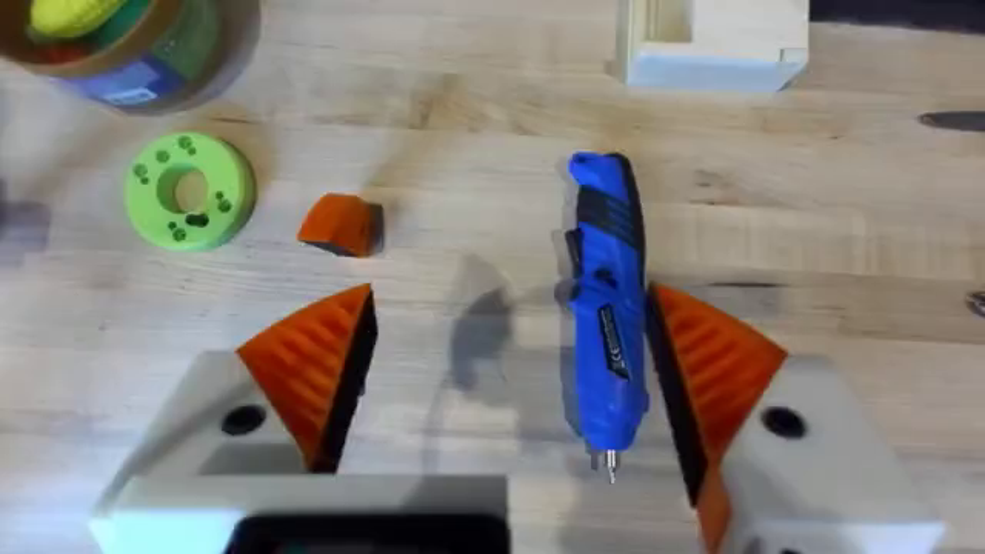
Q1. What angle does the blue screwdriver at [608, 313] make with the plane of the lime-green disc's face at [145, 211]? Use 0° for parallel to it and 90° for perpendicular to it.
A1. 3°

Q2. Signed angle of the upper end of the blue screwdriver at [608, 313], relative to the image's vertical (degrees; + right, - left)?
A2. 0

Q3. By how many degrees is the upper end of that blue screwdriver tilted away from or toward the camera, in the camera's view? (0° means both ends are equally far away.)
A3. 4° away from the camera

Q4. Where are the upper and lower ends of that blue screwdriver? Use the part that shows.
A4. [607, 151] and [610, 482]

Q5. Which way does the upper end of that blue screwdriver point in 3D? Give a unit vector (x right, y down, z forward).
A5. (0.02, -0.99, 0.12)

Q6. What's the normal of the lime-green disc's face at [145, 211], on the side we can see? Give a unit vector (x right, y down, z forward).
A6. (-0.03, -0.08, -1.00)

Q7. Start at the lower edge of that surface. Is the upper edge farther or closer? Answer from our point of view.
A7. Farther

